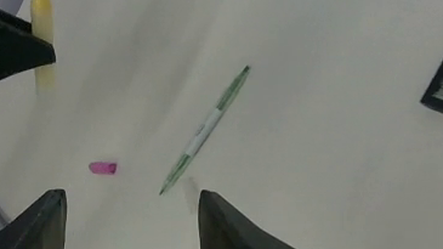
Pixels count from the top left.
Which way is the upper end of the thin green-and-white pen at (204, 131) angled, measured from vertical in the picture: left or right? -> right
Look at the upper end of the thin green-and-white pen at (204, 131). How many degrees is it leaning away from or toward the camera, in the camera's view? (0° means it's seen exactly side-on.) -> 5° toward
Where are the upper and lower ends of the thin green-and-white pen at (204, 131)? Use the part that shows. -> (249, 66) and (160, 194)
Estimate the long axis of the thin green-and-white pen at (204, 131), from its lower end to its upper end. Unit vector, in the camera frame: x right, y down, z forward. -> [0.57, -0.82, -0.05]
